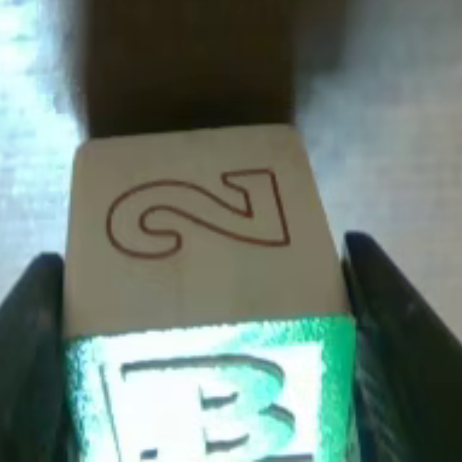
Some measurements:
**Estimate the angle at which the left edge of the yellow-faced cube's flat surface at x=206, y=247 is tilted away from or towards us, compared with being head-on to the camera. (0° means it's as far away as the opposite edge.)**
0°.

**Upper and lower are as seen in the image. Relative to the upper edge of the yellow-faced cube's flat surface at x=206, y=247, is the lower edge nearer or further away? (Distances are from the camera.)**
Nearer.

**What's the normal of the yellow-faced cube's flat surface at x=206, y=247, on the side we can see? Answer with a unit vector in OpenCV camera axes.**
[0.02, -0.64, -0.77]

